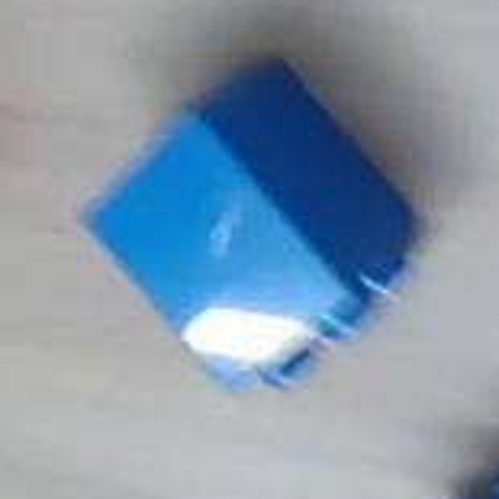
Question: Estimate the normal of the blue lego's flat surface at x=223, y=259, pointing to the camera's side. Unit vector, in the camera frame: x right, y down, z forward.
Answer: [-0.44, 0.37, -0.82]

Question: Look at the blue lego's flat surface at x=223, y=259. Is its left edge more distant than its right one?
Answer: Yes

